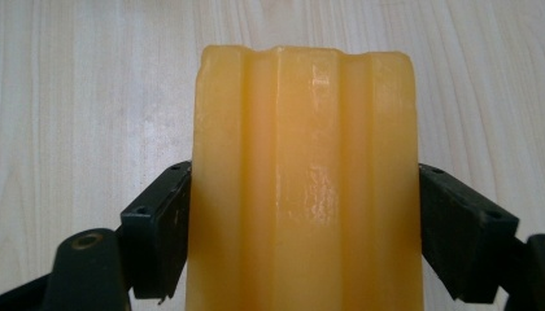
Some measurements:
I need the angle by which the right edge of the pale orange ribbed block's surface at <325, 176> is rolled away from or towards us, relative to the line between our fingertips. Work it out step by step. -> Normal (right, down, forward): (0.02, -0.15, -0.99)
Line between the fingertips: (1.00, 0.01, 0.00)
Result: away by 1 deg
